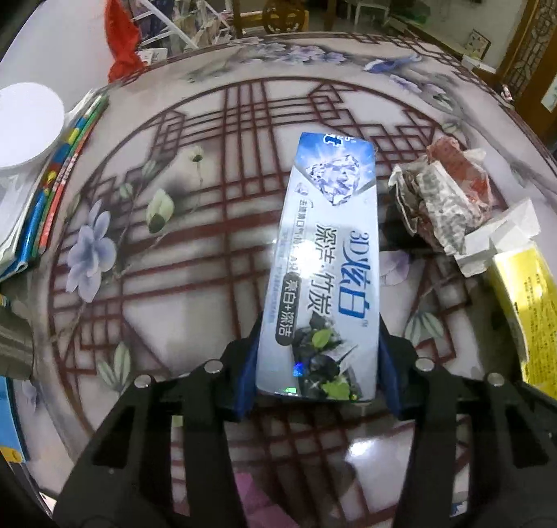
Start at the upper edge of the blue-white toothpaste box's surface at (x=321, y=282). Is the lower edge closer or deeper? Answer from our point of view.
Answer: Closer
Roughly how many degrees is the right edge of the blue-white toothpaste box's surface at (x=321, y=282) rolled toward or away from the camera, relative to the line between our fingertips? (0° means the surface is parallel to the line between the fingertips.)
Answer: 3 degrees away from the camera
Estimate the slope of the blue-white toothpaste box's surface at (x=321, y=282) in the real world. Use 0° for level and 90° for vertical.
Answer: 2 degrees
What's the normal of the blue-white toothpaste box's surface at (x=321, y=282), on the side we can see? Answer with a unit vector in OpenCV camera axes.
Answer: [-0.09, -0.41, -0.91]
